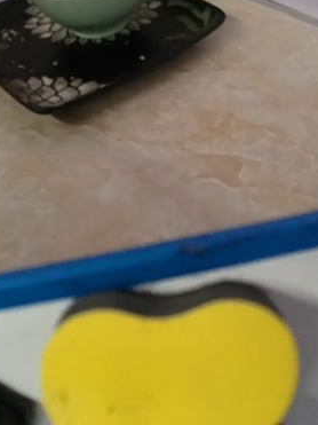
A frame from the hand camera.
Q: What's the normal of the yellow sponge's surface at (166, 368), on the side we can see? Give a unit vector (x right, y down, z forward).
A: [-0.08, -0.07, -0.99]
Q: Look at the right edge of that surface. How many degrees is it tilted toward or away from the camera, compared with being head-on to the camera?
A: 4 degrees toward.
